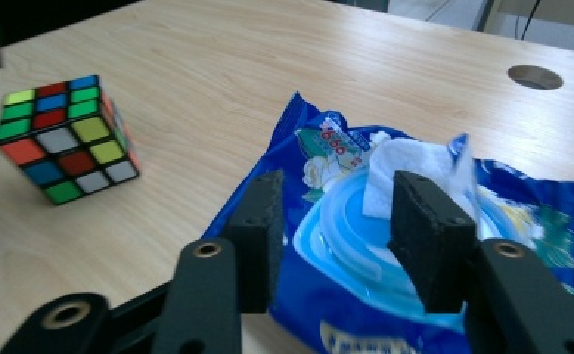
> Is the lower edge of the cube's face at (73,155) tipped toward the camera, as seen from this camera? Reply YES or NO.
NO
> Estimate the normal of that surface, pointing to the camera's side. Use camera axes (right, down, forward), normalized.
x=0.44, y=0.63, z=-0.64
